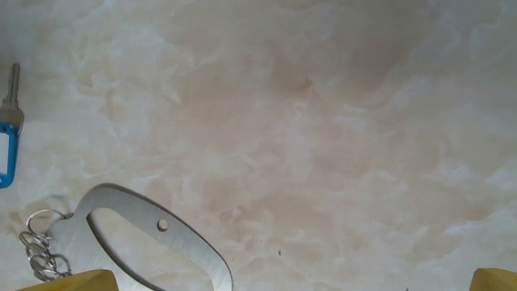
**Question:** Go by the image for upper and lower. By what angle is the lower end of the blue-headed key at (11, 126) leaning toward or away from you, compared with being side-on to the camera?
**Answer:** Toward by 7°

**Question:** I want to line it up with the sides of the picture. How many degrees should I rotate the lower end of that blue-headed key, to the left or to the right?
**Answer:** Turn it right by 2°

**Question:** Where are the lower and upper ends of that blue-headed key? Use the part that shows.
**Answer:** (9, 188) and (13, 63)

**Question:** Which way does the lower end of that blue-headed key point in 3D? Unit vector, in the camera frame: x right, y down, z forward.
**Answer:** x=0.01, y=1.00, z=-0.08

